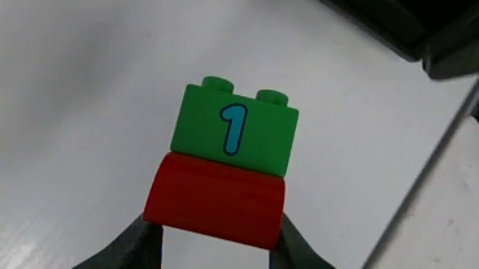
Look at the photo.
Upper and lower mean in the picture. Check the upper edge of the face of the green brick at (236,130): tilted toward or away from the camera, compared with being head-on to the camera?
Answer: Away from the camera
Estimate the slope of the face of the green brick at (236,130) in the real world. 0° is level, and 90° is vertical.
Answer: 33 degrees
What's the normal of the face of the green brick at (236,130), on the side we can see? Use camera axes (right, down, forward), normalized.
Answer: x=0.06, y=-0.26, z=-0.96
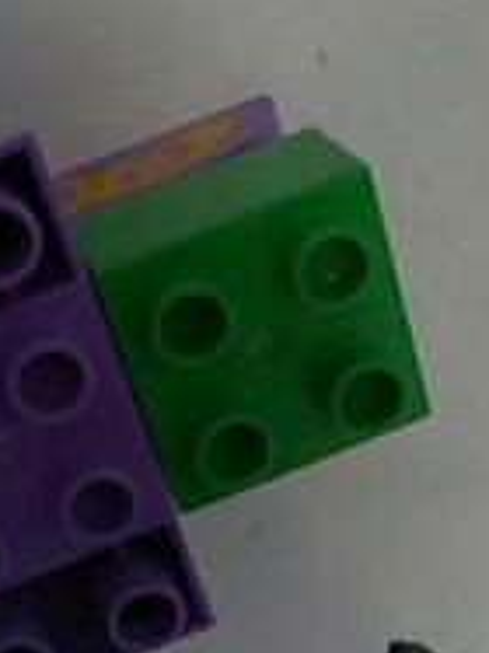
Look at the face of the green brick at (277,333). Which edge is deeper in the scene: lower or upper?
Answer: The lower edge
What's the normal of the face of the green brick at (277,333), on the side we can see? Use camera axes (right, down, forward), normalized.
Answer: x=0.28, y=0.33, z=-0.90
